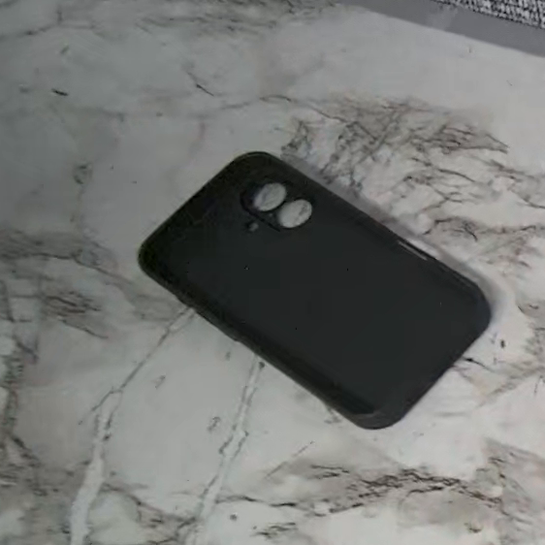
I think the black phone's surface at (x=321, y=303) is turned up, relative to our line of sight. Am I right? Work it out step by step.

Normal (right, down, forward): [-0.51, -0.61, -0.61]
Result: yes

